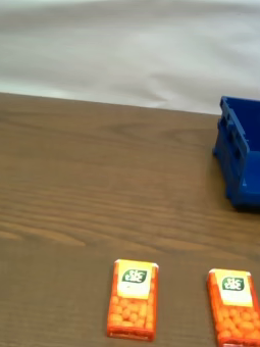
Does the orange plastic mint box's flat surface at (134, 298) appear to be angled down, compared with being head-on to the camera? no
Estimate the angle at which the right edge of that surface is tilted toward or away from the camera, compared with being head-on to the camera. 7° away
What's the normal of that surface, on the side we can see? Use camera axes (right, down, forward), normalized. [0.09, -0.77, -0.63]
